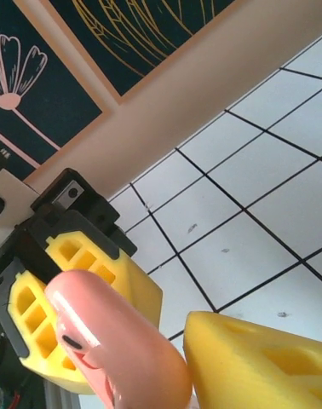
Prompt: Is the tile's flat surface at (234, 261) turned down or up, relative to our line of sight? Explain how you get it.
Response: Normal (right, down, forward): (-0.48, -0.60, -0.64)
Result: Up

